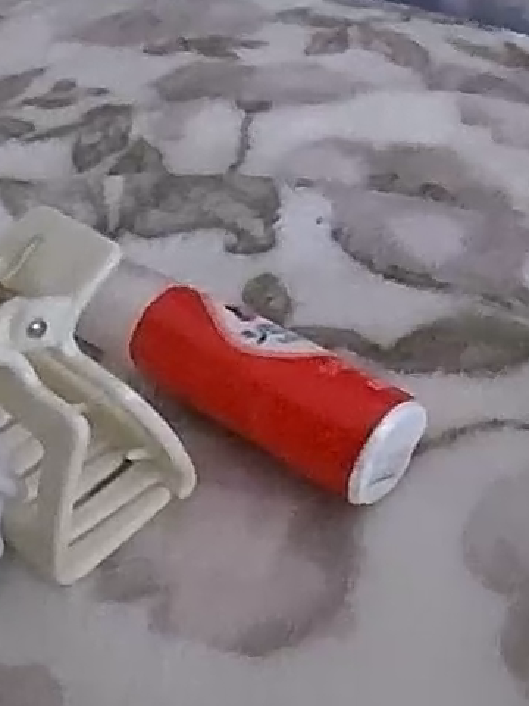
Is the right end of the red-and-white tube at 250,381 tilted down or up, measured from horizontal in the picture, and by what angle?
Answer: 29 degrees down.
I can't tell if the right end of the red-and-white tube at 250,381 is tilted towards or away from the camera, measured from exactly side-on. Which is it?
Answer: Towards the camera.
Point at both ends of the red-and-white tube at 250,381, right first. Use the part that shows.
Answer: 406,472 and 90,298
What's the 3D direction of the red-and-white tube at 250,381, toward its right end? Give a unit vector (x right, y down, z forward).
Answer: x=0.76, y=0.42, z=-0.50
